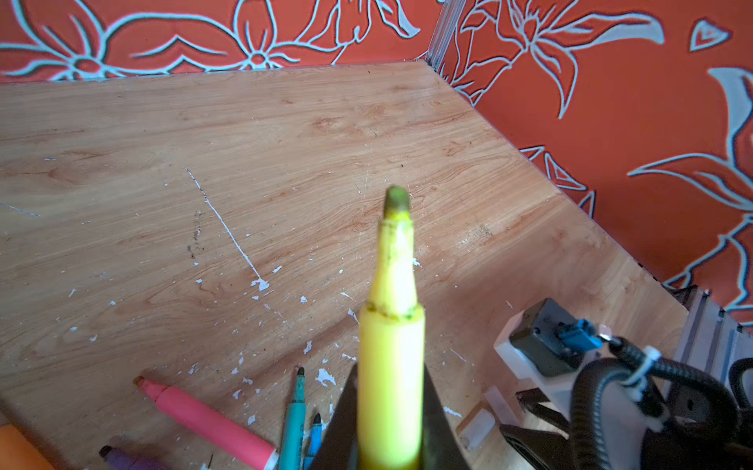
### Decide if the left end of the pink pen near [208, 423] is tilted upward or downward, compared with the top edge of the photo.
Up

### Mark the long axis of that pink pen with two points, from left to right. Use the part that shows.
[135, 379] and [276, 464]

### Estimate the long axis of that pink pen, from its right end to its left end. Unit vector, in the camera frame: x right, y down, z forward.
x=-0.89, y=-0.46, z=0.05

